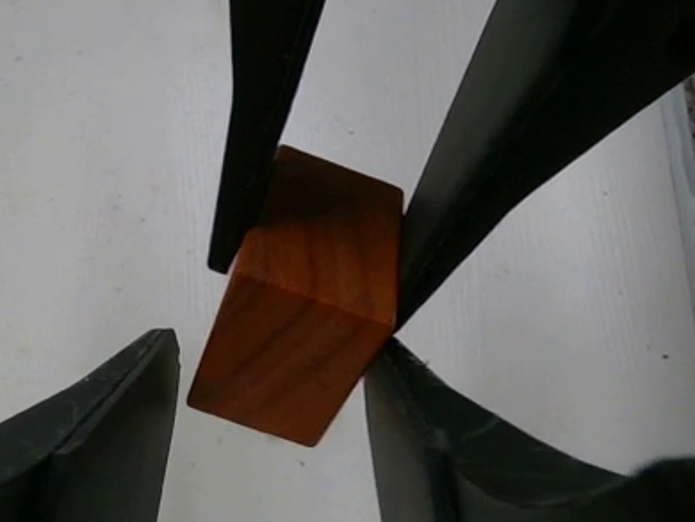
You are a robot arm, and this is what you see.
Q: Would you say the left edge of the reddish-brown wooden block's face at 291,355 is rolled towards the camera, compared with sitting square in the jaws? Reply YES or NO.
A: NO
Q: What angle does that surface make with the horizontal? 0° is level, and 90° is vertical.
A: 49 deg
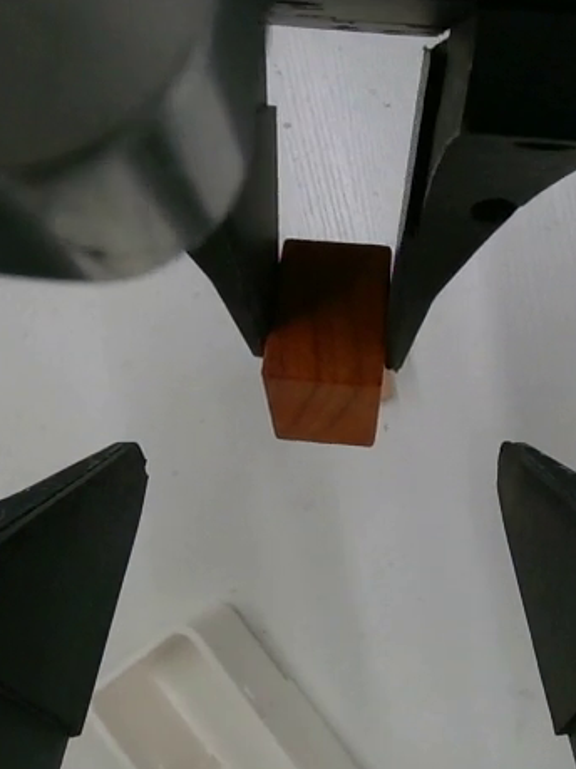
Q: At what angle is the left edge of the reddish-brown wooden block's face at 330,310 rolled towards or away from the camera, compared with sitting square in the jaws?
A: 1 deg away
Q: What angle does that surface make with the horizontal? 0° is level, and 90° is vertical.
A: 29 deg
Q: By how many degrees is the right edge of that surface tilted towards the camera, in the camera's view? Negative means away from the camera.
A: 2
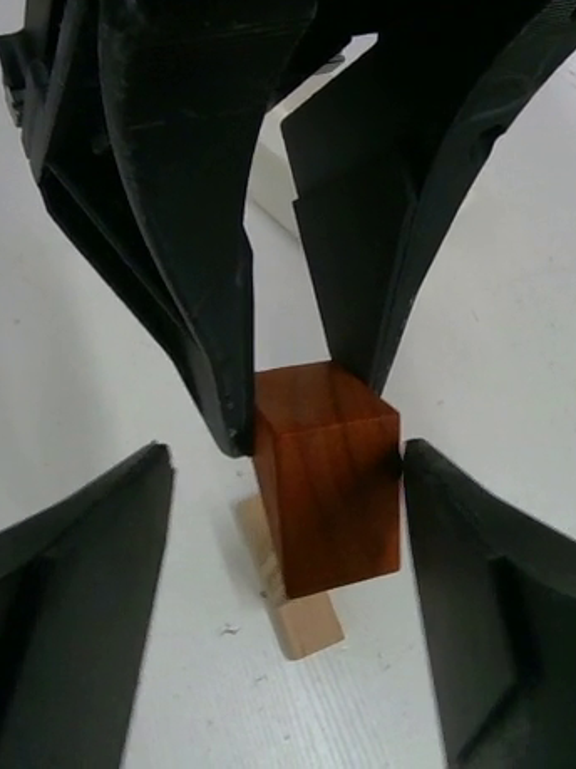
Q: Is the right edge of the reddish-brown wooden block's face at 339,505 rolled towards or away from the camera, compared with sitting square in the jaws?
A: away
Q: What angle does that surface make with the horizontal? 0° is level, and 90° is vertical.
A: 40 deg
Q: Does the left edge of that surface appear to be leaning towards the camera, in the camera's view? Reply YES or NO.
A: YES
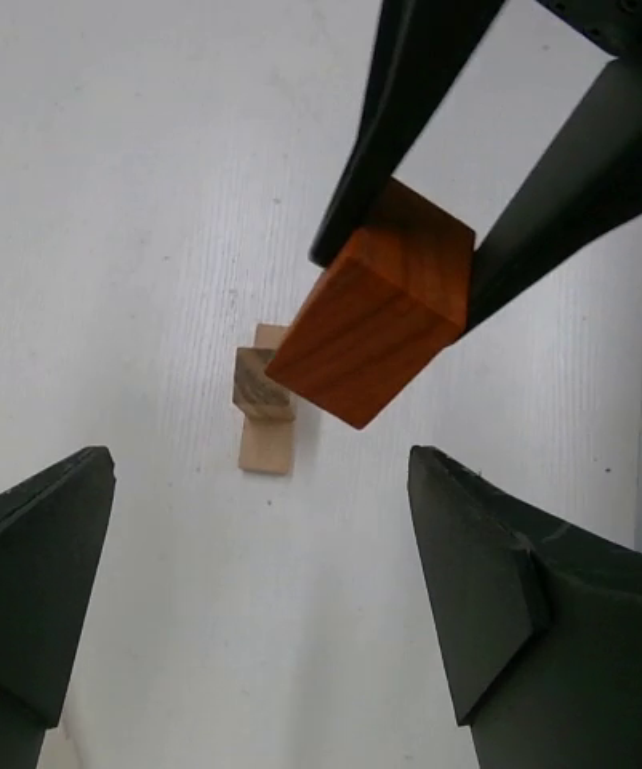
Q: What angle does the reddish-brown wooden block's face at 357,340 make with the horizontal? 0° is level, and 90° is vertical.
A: 51 deg
